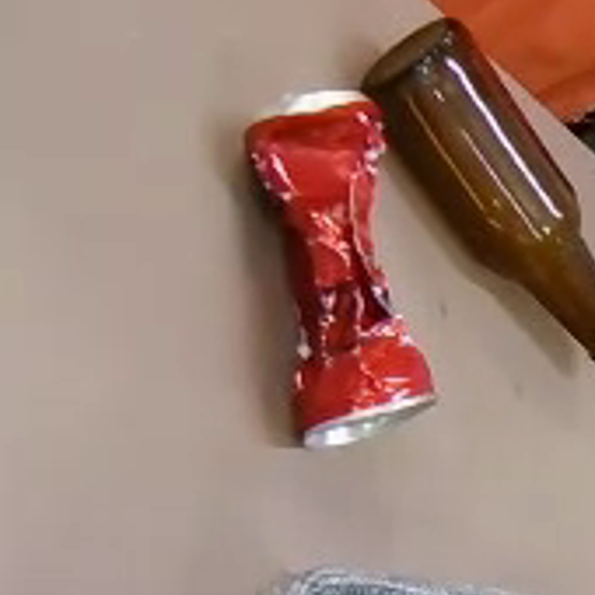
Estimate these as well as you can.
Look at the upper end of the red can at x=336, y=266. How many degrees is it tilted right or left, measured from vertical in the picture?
Left by 10 degrees
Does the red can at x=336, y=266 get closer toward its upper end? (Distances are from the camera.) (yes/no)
No
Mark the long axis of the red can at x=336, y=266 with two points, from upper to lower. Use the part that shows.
x=309, y=94 and x=370, y=437
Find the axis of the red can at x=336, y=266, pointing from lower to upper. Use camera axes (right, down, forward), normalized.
x=-0.19, y=-0.92, z=0.35
